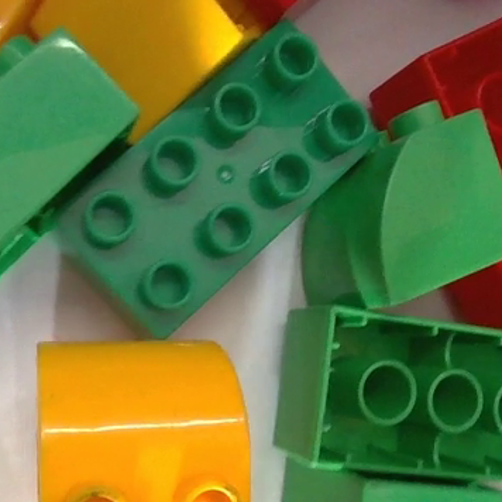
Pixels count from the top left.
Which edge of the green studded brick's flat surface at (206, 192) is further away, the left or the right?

Right

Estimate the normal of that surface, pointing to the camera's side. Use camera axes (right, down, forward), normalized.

x=0.37, y=-0.12, z=-0.92

